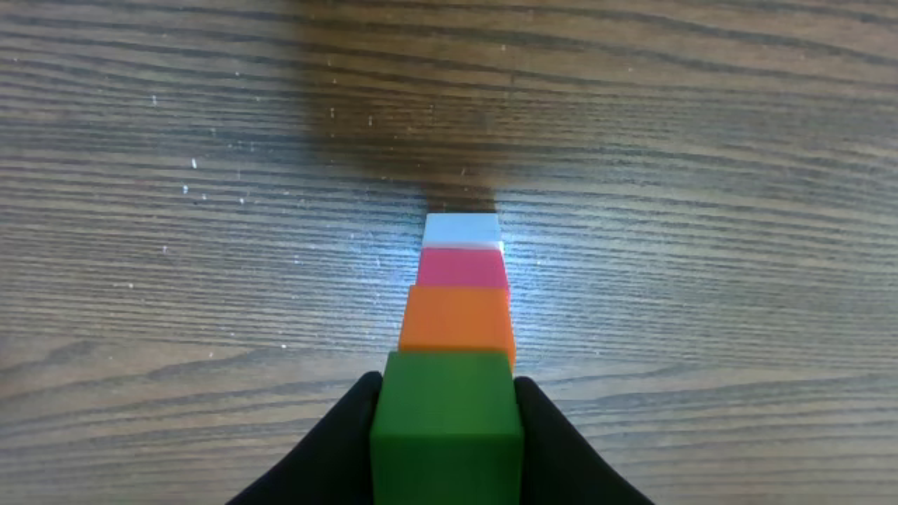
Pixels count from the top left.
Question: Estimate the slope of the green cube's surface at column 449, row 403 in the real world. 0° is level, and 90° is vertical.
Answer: 87 degrees.

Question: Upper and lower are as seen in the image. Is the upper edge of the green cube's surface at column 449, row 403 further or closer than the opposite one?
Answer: Further.

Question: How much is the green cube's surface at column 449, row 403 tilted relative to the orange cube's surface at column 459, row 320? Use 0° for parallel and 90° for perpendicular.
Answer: 0 degrees.

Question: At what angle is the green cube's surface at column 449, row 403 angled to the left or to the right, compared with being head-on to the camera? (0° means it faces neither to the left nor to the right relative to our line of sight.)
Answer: 0 degrees.

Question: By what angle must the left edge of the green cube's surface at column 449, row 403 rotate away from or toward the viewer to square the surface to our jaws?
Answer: Turn it toward the viewer by 1 degree.

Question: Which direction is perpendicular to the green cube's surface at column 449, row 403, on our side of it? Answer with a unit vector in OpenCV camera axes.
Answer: x=0.00, y=-0.89, z=-0.46

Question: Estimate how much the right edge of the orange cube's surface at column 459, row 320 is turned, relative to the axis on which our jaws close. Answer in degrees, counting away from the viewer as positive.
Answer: -1

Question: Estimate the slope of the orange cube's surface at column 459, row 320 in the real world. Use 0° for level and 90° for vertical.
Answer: 87 degrees.

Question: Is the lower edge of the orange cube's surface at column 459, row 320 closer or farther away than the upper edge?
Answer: Closer.

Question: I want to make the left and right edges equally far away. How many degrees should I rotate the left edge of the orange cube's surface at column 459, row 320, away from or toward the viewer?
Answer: Turn it away from the viewer by 1 degree.

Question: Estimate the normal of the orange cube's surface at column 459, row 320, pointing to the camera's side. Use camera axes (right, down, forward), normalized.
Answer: x=0.00, y=-0.89, z=-0.46

